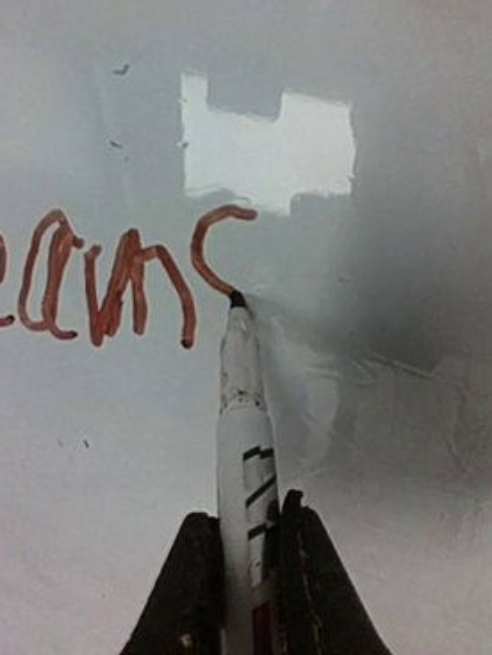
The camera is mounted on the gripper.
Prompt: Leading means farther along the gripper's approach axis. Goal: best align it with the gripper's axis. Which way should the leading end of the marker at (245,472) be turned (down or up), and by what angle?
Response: Turn it down by 2°.

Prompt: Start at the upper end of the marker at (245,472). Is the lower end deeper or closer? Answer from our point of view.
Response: Closer.

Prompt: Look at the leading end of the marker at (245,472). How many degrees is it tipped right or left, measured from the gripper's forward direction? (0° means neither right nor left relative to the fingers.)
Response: Left by 2°.

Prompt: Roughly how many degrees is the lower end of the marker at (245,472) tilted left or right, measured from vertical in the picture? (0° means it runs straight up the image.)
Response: Right by 3°.

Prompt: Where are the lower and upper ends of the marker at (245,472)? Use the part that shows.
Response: (254,654) and (237,290)

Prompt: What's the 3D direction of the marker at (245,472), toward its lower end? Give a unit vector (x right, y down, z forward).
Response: [0.03, 0.60, -0.80]

